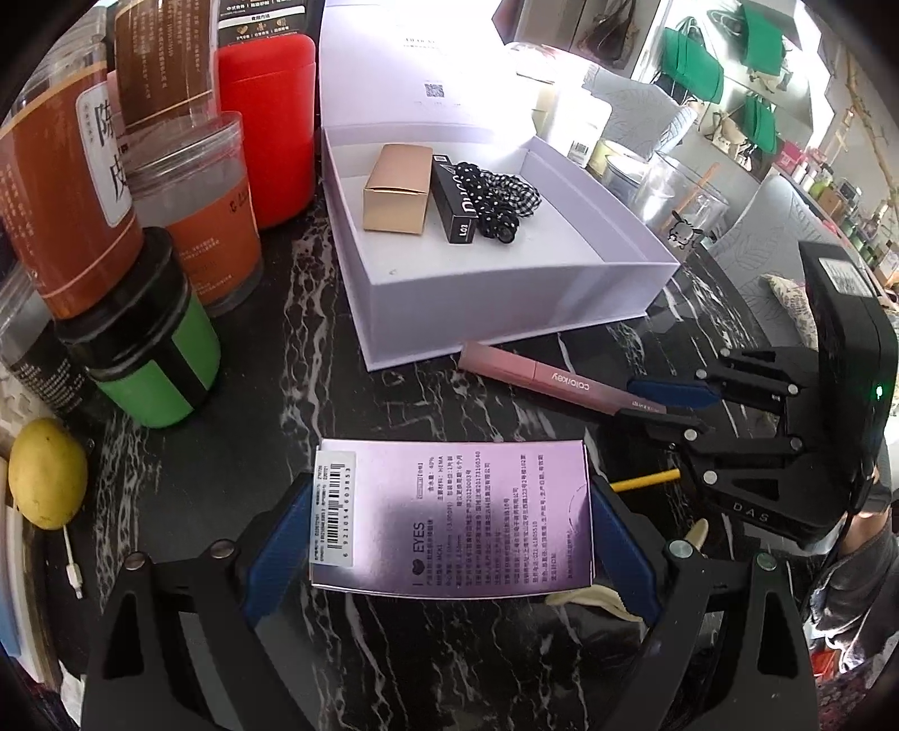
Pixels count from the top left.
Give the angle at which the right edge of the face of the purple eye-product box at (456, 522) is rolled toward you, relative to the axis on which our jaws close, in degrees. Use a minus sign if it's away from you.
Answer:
0
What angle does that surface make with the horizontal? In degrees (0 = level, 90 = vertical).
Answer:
11 deg
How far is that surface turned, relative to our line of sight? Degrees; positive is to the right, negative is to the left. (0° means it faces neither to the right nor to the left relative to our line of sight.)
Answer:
2
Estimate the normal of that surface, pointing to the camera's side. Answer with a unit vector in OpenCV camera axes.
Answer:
[0.02, -0.46, -0.89]
